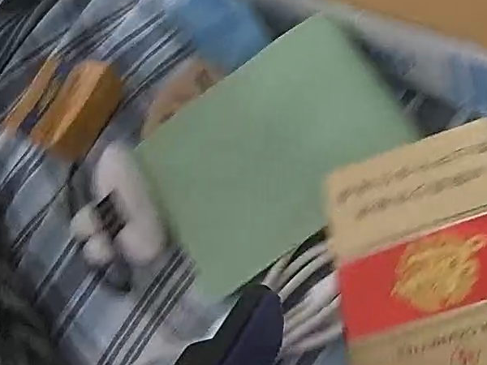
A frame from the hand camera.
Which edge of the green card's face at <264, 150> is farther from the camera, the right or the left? the left edge
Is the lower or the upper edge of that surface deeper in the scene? the upper edge
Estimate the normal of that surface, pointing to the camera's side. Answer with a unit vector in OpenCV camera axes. x=-0.37, y=-0.18, z=-0.91
